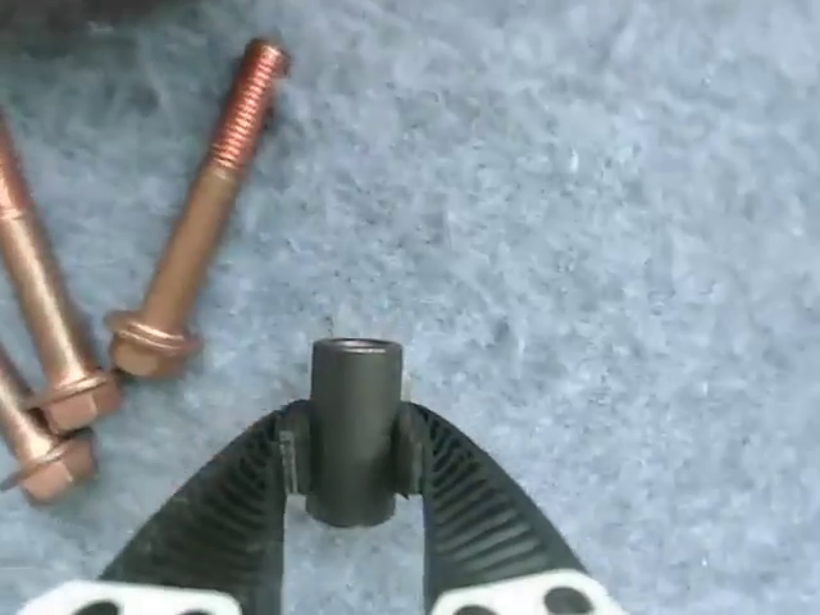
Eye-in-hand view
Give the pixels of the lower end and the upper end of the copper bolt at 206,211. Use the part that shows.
139,376 and 273,44
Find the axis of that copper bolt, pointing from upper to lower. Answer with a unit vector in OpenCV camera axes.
x=-0.39, y=0.92, z=0.07
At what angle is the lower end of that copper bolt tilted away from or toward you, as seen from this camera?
away from me by 3 degrees
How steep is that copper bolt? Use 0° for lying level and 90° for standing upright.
4 degrees
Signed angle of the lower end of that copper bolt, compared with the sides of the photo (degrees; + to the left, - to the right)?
22
